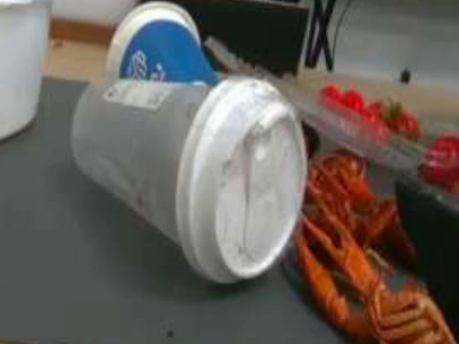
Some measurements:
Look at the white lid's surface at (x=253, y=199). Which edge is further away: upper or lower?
lower

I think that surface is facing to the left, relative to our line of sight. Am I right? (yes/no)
no

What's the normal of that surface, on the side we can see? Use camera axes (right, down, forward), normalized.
[0.72, 0.23, -0.65]

